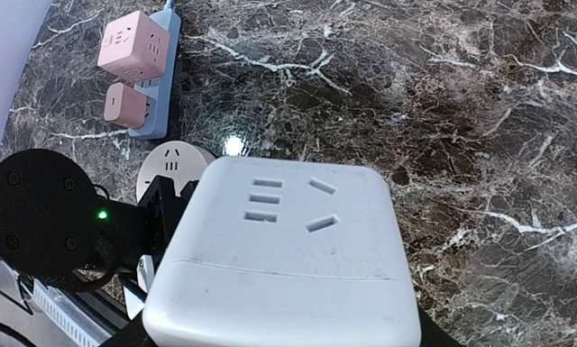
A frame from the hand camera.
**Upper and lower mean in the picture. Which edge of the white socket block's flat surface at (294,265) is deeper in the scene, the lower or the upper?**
Upper.

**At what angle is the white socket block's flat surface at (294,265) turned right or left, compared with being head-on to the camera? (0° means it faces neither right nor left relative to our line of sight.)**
4° right.

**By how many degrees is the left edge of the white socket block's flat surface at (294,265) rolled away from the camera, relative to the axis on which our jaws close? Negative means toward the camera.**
-2

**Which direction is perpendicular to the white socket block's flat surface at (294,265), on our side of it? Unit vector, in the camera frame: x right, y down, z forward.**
(0.04, -0.78, -0.62)

